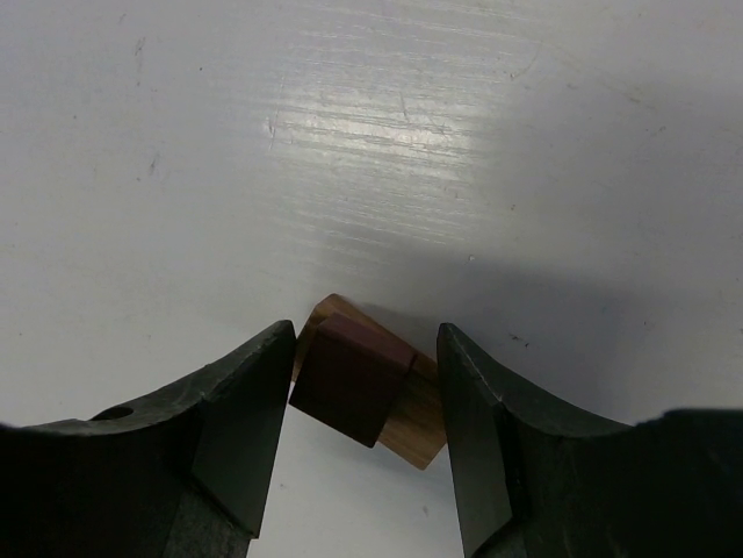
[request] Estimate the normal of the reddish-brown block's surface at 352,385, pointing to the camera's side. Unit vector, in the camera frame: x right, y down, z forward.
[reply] x=-0.16, y=0.15, z=-0.98
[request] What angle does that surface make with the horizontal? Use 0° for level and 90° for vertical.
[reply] 9 degrees.
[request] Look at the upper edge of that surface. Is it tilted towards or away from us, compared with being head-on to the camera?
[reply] Towards.
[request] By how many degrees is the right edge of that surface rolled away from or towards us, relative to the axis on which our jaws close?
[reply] Towards by 7 degrees.
